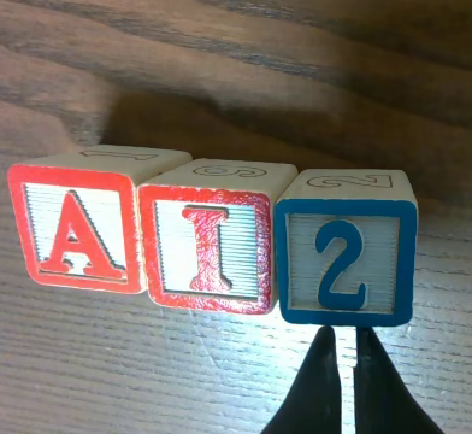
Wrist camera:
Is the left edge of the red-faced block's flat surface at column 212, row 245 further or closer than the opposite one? Further.
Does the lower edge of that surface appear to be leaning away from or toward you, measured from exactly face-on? Away.
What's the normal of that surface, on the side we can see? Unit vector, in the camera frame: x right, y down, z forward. (-0.33, 0.31, -0.89)
